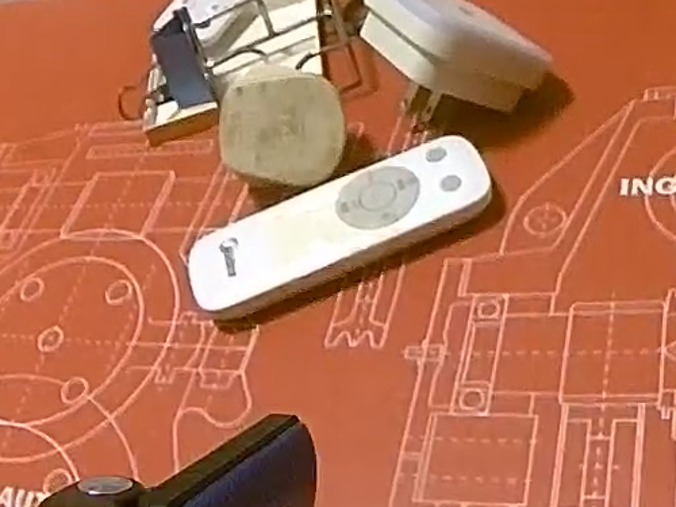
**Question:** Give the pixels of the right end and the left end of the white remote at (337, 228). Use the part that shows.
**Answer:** (485, 162) and (191, 295)

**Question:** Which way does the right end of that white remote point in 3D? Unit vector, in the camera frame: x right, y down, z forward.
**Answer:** x=0.91, y=-0.41, z=-0.02

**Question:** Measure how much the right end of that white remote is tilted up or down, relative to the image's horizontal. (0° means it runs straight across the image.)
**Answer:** 24° up

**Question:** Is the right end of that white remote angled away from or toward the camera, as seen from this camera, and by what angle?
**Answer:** 1° toward

